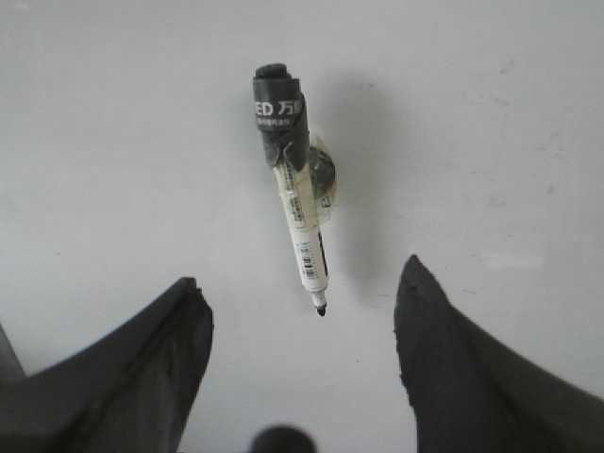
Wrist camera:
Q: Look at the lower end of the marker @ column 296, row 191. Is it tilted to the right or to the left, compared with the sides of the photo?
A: to the right
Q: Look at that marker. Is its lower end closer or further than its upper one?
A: further
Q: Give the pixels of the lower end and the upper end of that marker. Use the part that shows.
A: column 323, row 315 and column 269, row 64
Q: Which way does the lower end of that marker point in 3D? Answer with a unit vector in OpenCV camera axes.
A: x=0.17, y=0.79, z=0.59
